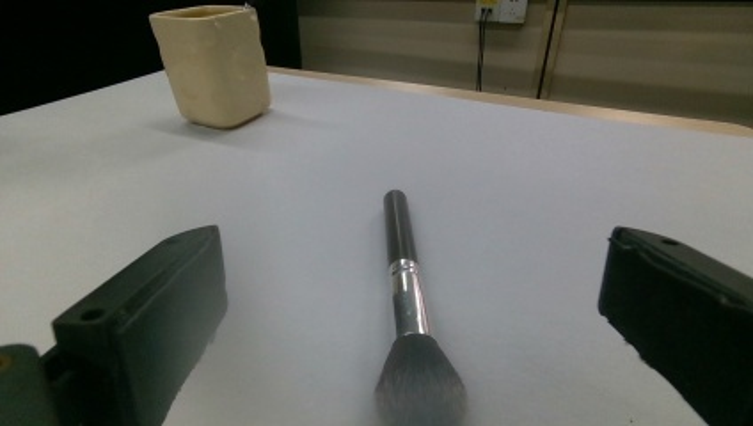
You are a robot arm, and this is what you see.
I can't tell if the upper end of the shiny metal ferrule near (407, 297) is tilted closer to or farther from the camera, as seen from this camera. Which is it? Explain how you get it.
Ends: upper (402, 259); lower (413, 336)
Axis, lower to upper (right, down, forward): (-0.05, -0.57, 0.82)
Result: Farther.
